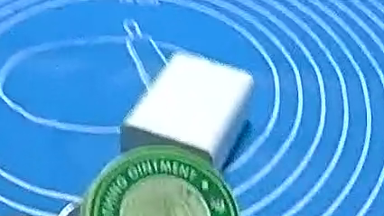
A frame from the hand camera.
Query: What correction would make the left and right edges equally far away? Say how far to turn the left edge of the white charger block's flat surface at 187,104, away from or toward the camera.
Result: Turn it away from the camera by 3 degrees
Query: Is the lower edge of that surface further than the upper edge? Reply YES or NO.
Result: NO
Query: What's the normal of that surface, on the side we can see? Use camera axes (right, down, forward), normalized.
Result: (0.04, -0.74, -0.68)
